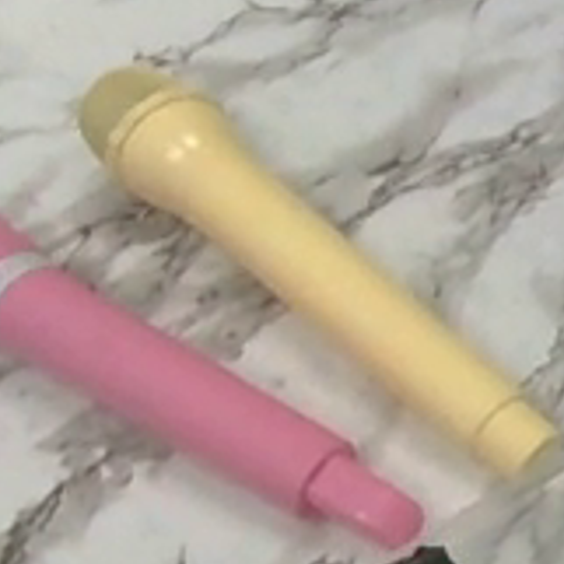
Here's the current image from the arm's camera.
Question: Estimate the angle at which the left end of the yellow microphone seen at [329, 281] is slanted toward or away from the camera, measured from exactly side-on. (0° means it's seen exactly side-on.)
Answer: 30° away

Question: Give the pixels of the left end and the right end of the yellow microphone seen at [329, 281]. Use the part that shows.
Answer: [94, 84] and [535, 454]

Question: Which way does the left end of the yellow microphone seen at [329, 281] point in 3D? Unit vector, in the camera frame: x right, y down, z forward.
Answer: (-0.64, -0.59, 0.50)

